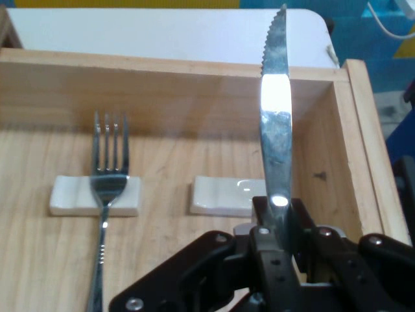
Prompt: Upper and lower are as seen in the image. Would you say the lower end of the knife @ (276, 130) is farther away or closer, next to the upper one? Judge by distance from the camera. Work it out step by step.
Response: Ends: lower (279, 250); upper (274, 5)
Axis, upper to lower (right, down, forward): (-0.02, 0.97, -0.24)
Result: Closer.

